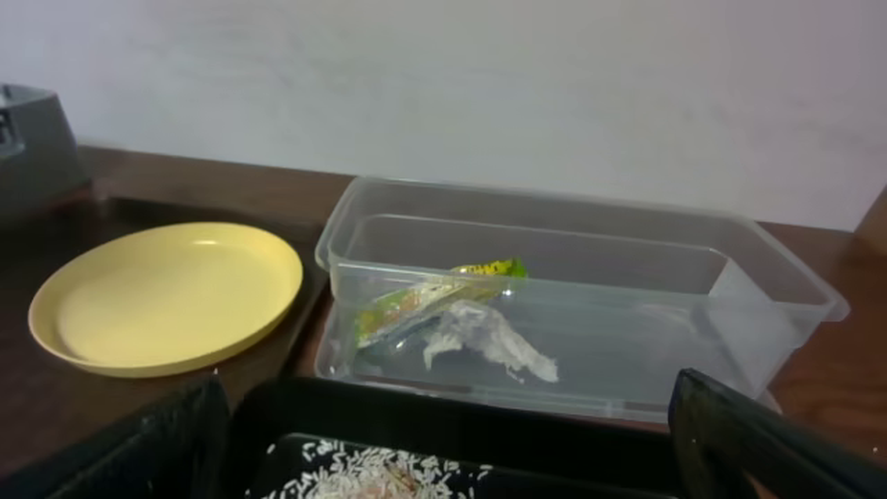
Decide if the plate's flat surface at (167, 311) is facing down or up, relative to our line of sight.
Up
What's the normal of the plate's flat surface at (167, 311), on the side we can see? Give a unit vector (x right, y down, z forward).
[0.10, -0.84, -0.53]
